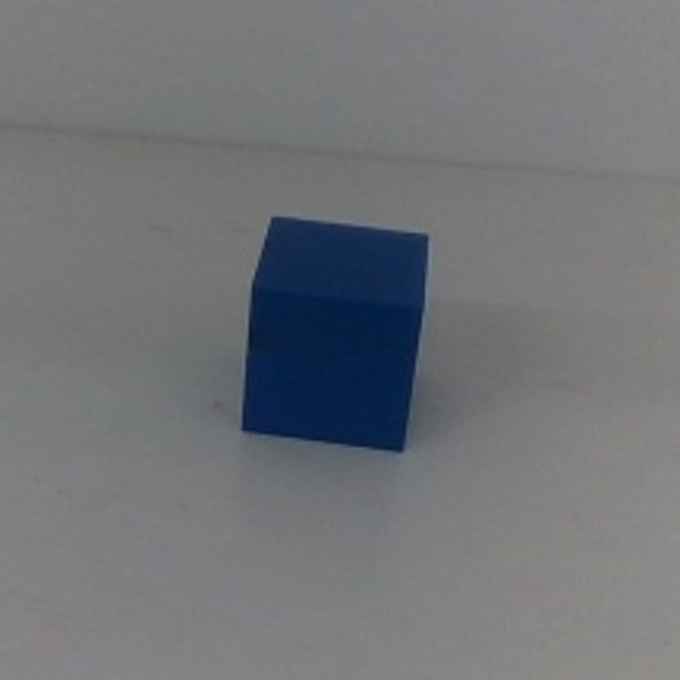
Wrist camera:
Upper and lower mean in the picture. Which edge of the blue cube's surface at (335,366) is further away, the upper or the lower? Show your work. Normal (right, down, forward): [-0.06, 0.50, -0.86]
Result: Lower.
